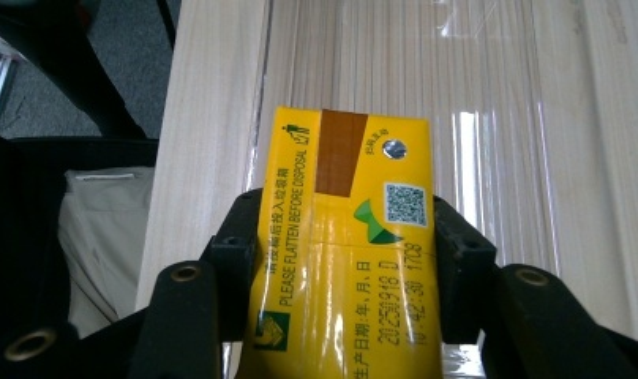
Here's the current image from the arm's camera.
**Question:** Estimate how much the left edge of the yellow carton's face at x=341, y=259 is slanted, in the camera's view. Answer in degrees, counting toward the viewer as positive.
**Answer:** 5

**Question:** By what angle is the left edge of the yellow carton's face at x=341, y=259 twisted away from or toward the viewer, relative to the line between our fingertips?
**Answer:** Away from the viewer by 2 degrees

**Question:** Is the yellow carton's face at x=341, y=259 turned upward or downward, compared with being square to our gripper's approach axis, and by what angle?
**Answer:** Upward by 38 degrees

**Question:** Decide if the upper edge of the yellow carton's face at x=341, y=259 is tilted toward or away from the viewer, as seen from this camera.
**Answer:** Away from the viewer

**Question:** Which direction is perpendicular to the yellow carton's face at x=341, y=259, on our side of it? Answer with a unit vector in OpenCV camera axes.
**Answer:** (0.02, -0.35, -0.94)

